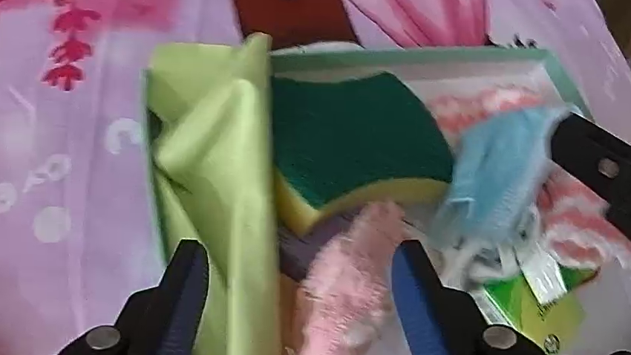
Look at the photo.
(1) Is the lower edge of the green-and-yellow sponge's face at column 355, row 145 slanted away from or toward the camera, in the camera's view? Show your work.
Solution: Normal (right, down, forward): (0.38, -0.52, -0.77)
Result: toward the camera
